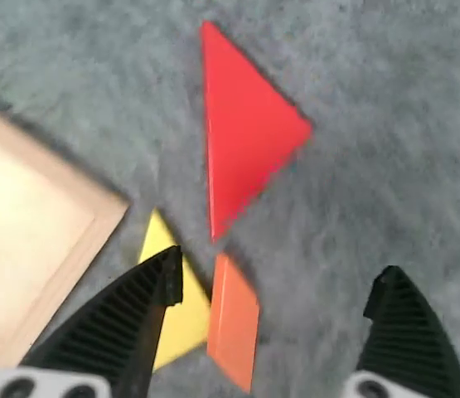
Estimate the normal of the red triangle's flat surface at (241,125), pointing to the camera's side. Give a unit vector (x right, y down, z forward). x=0.16, y=0.11, z=-0.98
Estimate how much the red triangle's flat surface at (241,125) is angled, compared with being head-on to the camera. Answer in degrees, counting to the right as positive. 11
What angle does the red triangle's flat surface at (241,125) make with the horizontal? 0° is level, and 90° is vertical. 3 deg
